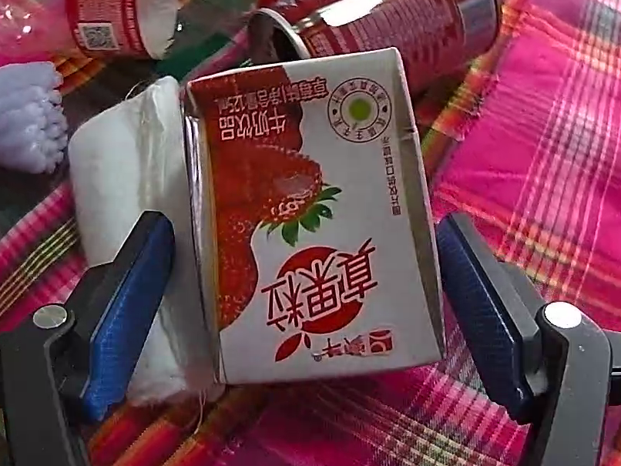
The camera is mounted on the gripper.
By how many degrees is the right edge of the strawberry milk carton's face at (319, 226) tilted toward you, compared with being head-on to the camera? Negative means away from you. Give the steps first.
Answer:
Normal (right, down, forward): [-0.09, -0.05, -0.99]
Result: 4
